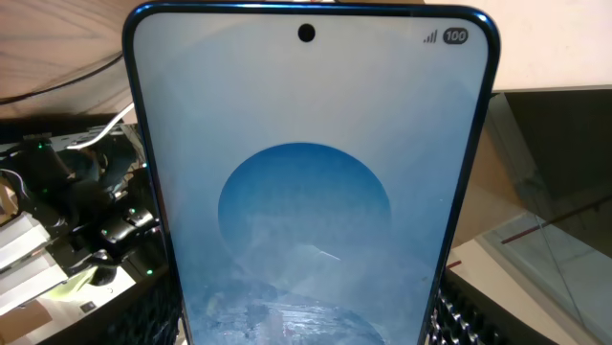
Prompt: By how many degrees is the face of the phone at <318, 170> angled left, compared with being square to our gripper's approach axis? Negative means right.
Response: 2

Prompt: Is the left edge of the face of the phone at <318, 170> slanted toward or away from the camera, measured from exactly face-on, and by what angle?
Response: 1 degree away

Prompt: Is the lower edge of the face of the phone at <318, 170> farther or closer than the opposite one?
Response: Farther

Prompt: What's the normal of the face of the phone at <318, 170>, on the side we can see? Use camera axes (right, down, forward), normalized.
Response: x=-0.05, y=0.40, z=-0.92

